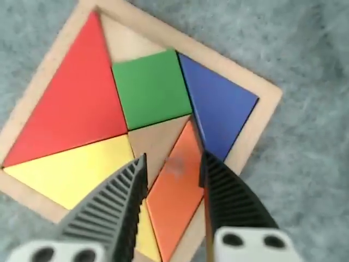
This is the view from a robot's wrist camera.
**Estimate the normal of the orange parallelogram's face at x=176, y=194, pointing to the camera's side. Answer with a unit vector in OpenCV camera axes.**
x=-0.03, y=-0.07, z=-1.00

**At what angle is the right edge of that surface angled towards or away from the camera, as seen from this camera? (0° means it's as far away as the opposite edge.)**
Towards the camera by 1 degree

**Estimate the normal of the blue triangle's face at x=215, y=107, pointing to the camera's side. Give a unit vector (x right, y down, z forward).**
x=-0.01, y=-0.07, z=-1.00

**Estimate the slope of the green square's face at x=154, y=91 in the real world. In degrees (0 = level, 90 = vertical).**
1 degree

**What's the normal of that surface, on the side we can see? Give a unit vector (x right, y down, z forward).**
x=-0.01, y=-0.06, z=-1.00

